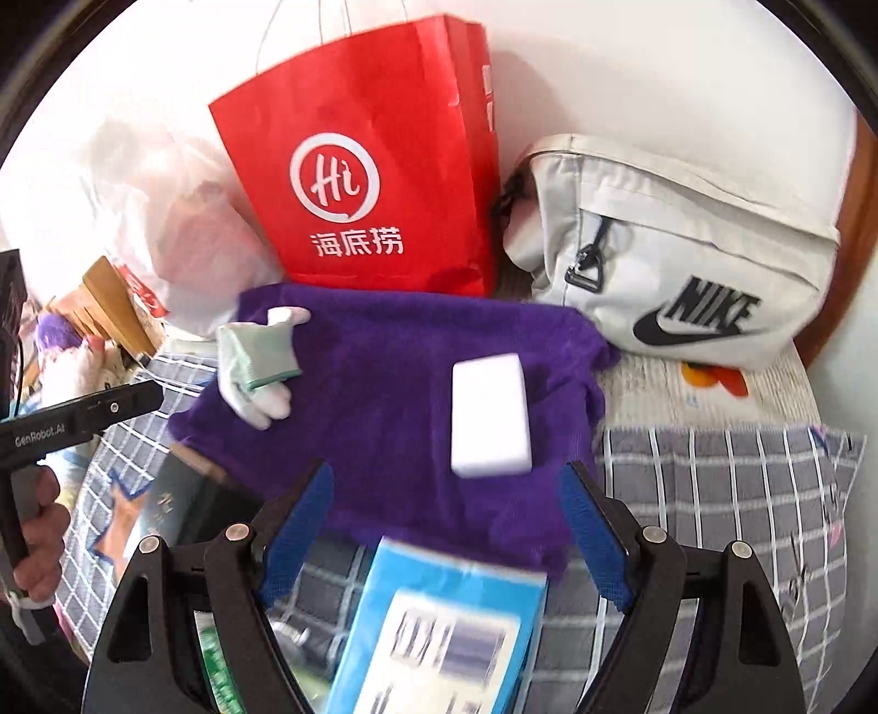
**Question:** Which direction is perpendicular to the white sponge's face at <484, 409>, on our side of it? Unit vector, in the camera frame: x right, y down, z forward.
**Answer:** (-0.31, -0.59, -0.75)

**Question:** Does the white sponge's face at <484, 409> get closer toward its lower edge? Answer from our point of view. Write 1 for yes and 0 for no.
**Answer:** 1

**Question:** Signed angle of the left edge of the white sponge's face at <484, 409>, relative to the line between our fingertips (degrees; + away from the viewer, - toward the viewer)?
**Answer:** 17

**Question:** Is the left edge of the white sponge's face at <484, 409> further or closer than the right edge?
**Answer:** further

